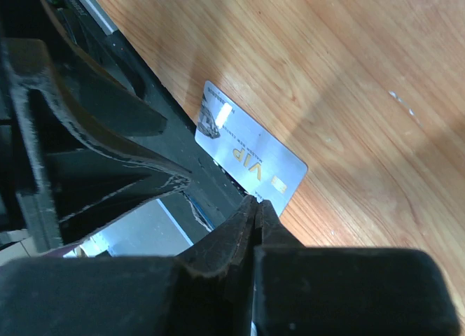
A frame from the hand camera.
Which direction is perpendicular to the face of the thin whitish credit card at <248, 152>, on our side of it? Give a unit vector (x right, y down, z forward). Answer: (-0.71, 0.42, -0.57)
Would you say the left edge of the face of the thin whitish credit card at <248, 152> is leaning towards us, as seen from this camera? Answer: No.
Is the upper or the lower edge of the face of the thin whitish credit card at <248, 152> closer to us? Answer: The upper edge.
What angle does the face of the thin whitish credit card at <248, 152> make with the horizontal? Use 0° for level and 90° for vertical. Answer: 1 degree.
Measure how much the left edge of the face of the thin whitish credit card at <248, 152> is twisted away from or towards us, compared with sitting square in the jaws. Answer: 39 degrees away from us.
